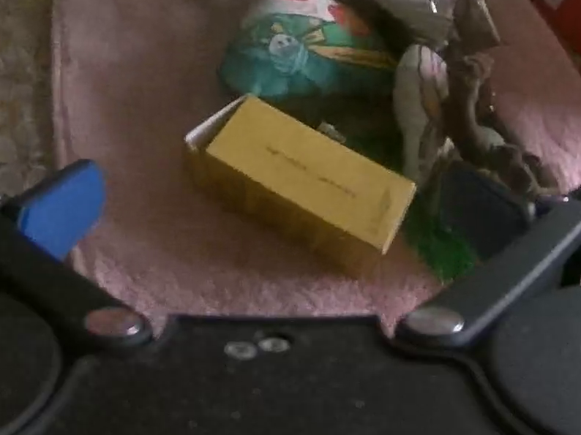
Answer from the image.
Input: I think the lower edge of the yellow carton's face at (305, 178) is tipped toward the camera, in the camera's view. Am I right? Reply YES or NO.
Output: YES
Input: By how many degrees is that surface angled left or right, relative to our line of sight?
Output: Right by 10 deg
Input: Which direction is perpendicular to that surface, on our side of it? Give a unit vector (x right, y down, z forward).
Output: [0.13, -0.33, -0.94]
